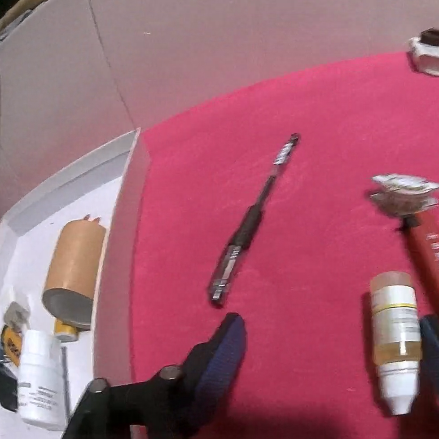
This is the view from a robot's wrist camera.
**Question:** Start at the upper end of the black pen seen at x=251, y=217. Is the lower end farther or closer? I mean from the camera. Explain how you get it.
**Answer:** Ends: lower x=211, y=304; upper x=297, y=134
Axis, upper to lower (right, down, forward): (-0.43, 0.74, -0.51)
Result: Closer

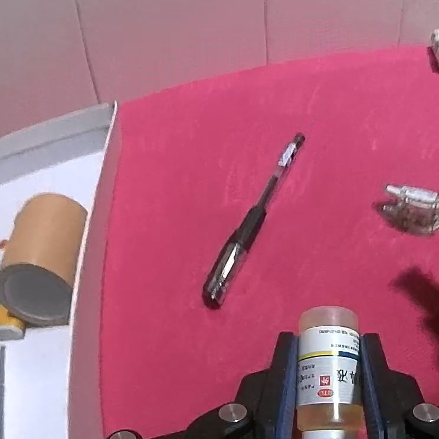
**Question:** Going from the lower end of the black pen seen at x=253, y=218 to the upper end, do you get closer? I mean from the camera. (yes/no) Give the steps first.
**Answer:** Ends: upper x=302, y=134; lower x=207, y=304
Axis, lower to upper (right, down, forward): (0.42, -0.66, 0.62)
Result: No

